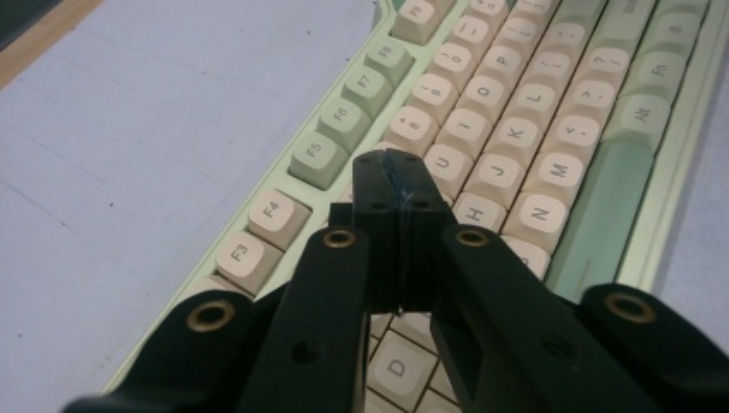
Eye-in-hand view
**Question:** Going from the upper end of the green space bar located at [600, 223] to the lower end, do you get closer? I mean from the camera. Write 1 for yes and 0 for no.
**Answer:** 1

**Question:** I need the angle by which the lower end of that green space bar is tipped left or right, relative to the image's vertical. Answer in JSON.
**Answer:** {"direction": "left", "degrees": 21}

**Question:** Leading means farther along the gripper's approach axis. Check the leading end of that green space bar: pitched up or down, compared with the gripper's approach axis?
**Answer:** up

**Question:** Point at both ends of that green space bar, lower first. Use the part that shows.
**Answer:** [571, 300] and [631, 141]

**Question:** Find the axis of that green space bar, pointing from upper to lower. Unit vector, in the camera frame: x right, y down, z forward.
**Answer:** [-0.52, 0.79, -0.33]

